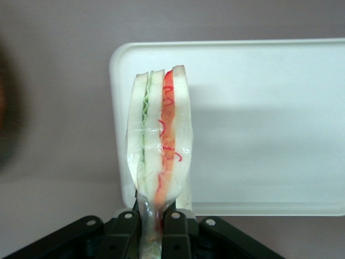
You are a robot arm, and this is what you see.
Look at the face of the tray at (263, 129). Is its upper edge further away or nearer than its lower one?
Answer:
Nearer.
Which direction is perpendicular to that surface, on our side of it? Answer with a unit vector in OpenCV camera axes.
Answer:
(-0.04, 0.27, -0.96)
